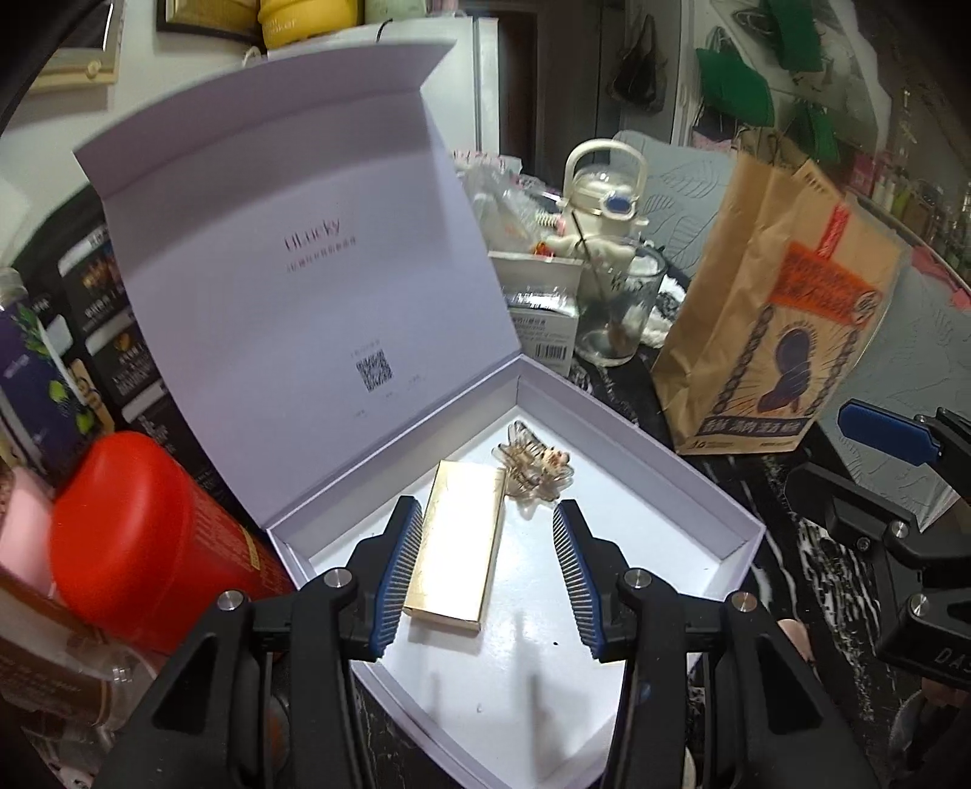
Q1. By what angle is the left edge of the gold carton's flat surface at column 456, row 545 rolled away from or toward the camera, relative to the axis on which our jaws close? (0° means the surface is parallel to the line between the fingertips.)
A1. 0 degrees

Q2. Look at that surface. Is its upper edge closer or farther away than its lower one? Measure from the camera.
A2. farther away

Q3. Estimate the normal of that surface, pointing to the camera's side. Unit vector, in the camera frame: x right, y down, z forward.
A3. [0.01, -0.68, -0.73]

